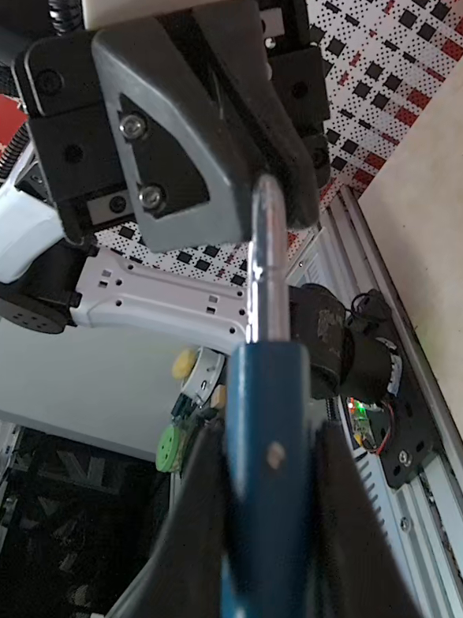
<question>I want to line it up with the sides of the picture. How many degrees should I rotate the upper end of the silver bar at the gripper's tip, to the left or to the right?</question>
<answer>0°</answer>
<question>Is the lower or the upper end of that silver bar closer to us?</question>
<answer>The lower end</answer>
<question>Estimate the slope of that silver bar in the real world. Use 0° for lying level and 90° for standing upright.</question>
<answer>5°</answer>
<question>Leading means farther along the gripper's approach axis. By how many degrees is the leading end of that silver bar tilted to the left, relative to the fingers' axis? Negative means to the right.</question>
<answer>-1</answer>
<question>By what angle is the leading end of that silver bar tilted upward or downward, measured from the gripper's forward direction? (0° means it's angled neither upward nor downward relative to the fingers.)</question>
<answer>Upward by 22°</answer>
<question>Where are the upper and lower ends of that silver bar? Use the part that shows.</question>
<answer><269, 175> and <268, 342></answer>
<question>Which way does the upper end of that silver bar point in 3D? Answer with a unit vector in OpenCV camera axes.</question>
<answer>[0.04, -0.90, 0.44]</answer>
